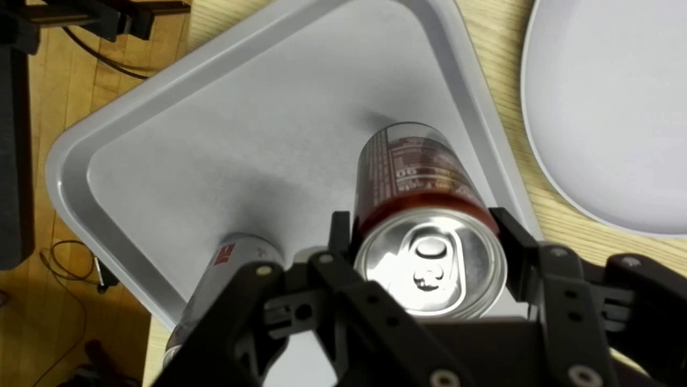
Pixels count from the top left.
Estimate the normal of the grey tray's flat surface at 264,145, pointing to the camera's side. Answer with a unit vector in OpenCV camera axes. (-0.03, 0.44, -0.90)
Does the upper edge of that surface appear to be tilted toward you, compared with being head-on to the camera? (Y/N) Y
